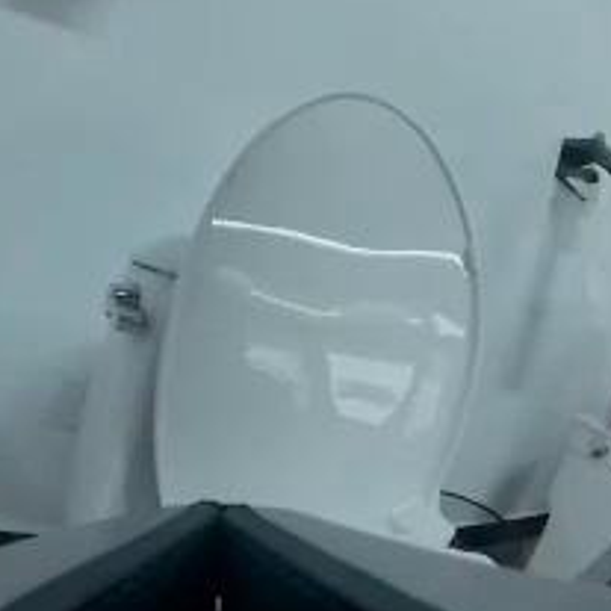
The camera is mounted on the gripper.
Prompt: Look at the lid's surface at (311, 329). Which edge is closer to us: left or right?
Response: Left

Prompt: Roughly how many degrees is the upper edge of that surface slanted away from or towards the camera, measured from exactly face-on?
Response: 7° towards

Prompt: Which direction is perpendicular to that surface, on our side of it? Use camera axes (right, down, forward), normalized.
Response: [0.54, 0.05, -0.84]

